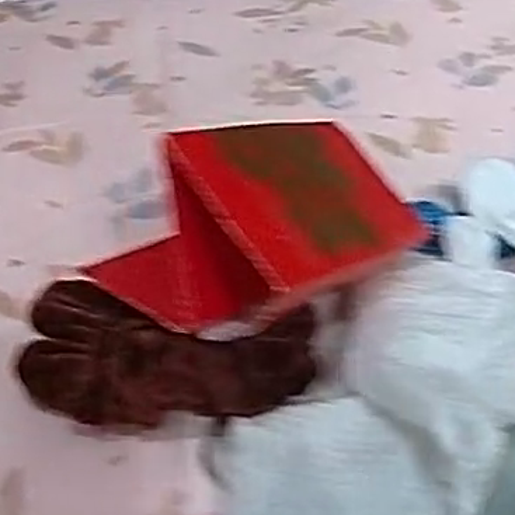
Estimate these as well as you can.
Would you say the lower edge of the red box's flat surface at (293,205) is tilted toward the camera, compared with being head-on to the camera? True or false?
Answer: true
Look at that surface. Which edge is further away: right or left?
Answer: right
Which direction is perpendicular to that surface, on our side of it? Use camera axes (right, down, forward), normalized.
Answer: x=0.59, y=-0.61, z=-0.54
